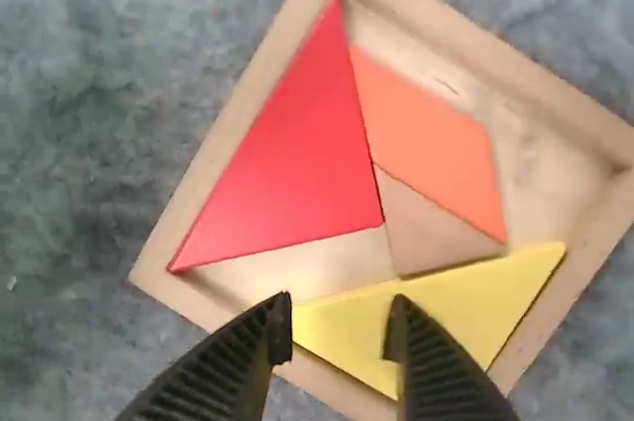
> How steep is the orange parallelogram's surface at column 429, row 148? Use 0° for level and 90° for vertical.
2°
